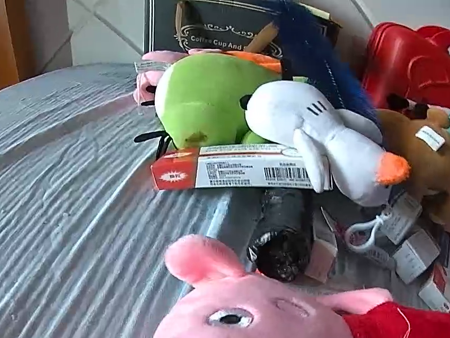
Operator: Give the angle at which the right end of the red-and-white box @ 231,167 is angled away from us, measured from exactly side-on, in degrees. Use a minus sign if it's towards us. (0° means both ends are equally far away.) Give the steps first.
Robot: Ends: right 310,167; left 151,174
Axis, left to right (right, down, forward): [0.97, -0.08, -0.25]
Result: -14
